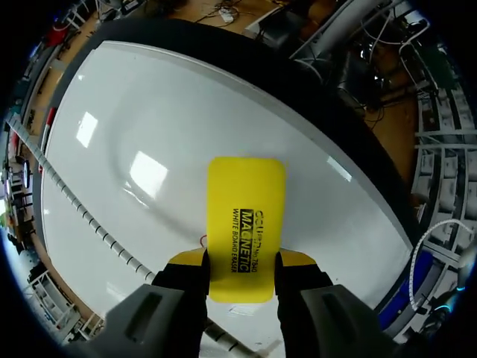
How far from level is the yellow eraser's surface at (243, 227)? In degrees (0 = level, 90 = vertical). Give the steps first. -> Normal (right, down, forward): x=0.04, y=-0.04, z=-1.00
Up: x=0.05, y=0.06, z=-1.00
Result: 6 deg.
